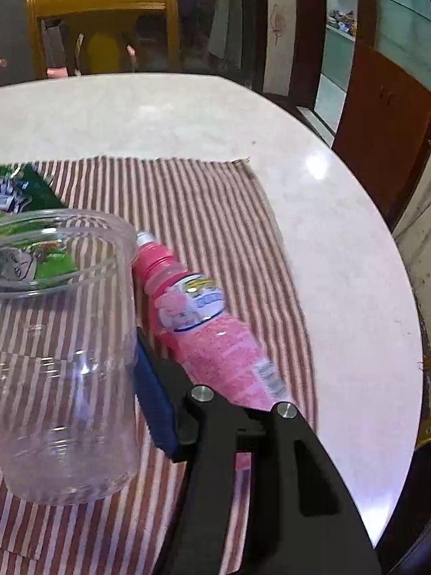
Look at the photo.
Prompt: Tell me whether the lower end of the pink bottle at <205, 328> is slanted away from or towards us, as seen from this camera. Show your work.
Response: Ends: lower <271, 417>; upper <131, 241>
Axis, upper to lower (right, down, forward): (0.64, 0.65, -0.41)
Result: towards

